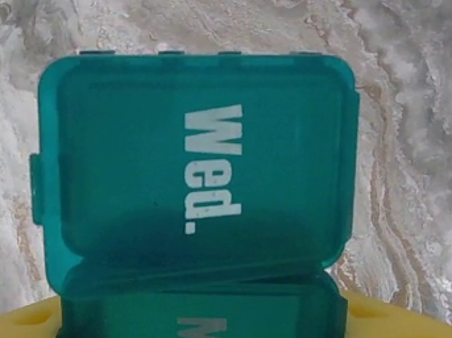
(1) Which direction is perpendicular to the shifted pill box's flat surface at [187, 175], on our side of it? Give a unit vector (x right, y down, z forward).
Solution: [0.04, 0.23, -0.97]
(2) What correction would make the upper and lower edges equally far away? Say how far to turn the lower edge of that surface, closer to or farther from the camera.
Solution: turn it 14 degrees closer to the camera
